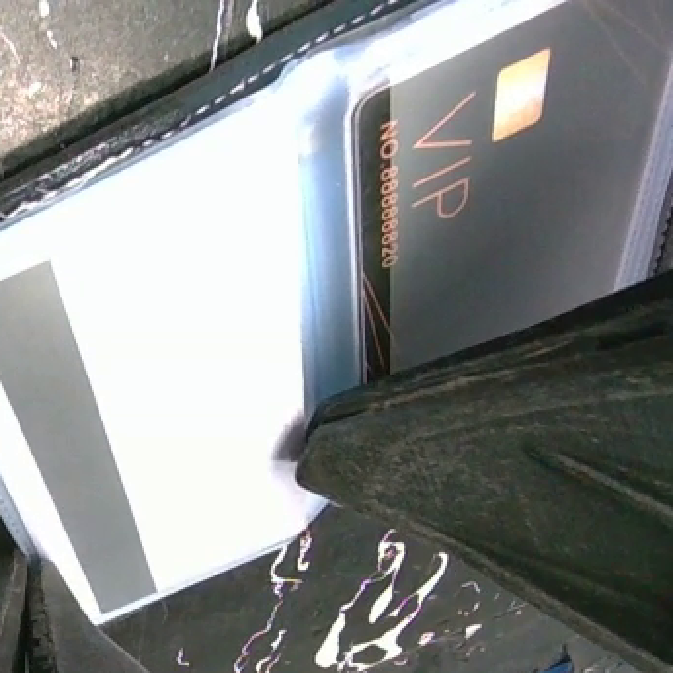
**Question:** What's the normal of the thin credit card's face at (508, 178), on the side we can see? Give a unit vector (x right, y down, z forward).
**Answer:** (0.57, 0.49, -0.66)

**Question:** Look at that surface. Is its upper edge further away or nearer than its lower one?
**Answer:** nearer

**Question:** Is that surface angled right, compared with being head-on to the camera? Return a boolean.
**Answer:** true

